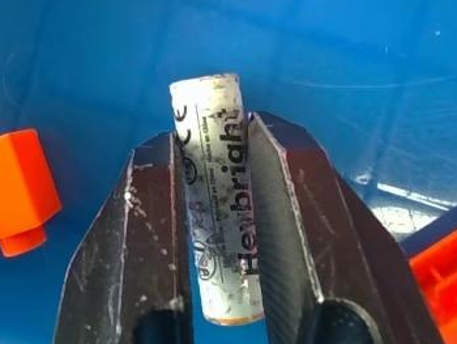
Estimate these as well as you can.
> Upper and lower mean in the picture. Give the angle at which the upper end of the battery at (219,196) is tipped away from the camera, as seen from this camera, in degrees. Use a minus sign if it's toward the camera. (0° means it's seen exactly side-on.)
-12
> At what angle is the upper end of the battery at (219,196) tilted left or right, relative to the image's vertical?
7 degrees left
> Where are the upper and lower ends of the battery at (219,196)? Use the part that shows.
(204,76) and (236,325)
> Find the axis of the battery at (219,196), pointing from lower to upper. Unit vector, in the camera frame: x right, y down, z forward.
(-0.12, -0.98, -0.16)
